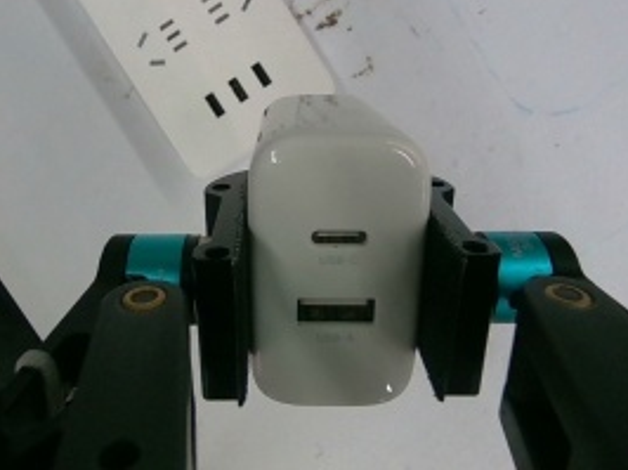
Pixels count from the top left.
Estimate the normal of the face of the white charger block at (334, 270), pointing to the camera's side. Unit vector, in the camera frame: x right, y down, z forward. (0.07, 0.36, -0.93)
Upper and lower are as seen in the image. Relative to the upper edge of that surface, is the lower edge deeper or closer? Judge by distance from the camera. Deeper
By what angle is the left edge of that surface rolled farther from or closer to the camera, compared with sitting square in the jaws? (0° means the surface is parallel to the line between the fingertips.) 1° farther from the camera
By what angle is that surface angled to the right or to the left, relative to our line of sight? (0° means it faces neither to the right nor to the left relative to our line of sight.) 7° to the right
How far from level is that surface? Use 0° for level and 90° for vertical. 12°
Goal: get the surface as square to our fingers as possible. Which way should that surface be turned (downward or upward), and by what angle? Turn it 2° downward
